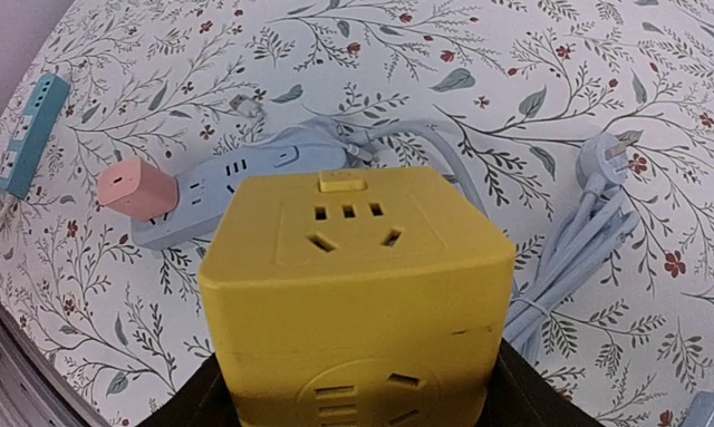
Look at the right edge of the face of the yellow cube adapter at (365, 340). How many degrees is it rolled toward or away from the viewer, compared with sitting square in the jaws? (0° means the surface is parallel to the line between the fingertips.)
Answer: Away from the viewer by 7°
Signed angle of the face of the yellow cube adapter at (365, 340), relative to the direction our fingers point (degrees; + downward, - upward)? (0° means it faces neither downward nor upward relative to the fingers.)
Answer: -11
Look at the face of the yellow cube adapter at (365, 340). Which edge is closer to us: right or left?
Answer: The left edge
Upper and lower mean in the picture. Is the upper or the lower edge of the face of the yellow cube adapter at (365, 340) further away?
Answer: The lower edge
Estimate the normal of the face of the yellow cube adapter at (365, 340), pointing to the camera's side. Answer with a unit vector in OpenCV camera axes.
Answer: (0.13, 0.37, -0.92)
